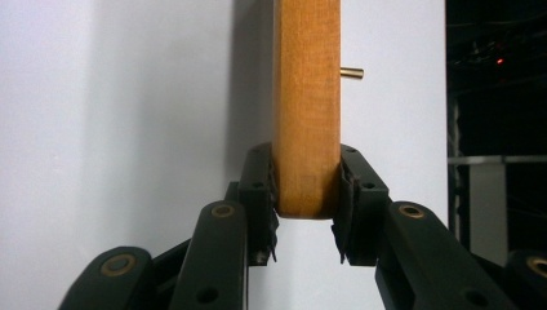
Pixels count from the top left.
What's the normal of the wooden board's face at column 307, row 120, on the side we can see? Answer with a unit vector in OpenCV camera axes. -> [0.05, -0.01, -1.00]
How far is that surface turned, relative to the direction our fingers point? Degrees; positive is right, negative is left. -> 2
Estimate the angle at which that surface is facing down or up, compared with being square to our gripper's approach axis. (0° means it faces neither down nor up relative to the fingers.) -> 18° up.
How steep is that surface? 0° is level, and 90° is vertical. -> 35°.
